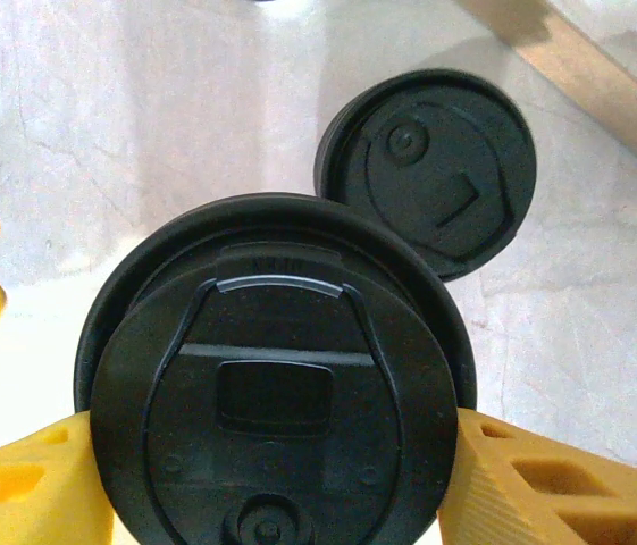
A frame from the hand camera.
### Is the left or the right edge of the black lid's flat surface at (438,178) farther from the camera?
Right

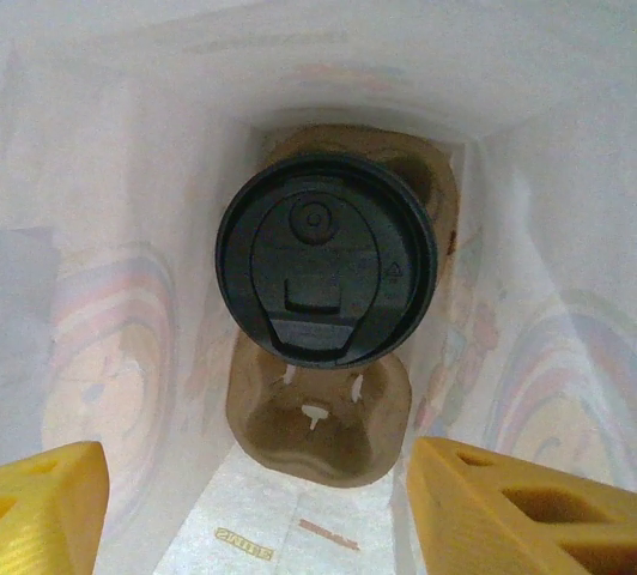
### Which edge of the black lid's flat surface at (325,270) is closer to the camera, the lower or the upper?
Upper

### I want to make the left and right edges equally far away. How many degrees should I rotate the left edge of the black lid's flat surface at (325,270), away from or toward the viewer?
Turn it 8 deg toward the viewer

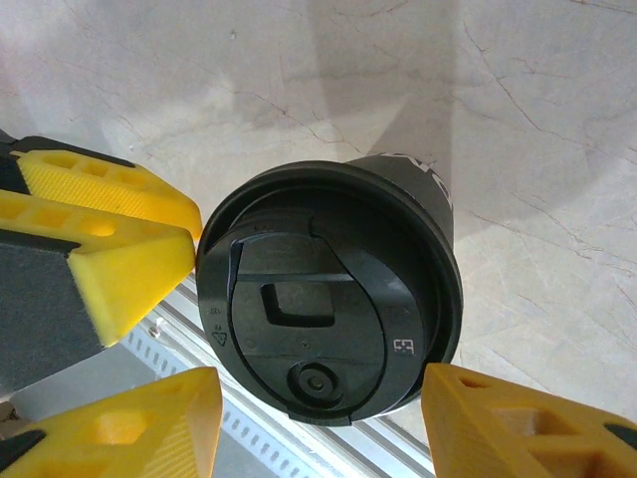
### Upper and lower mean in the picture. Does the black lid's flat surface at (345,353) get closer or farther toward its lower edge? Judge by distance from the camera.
Farther

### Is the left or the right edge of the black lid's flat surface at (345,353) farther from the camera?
Left

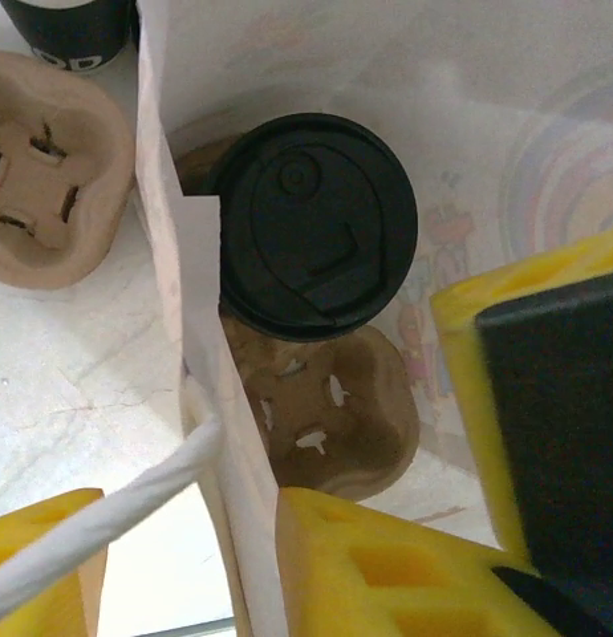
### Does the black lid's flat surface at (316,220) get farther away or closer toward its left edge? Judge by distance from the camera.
Closer

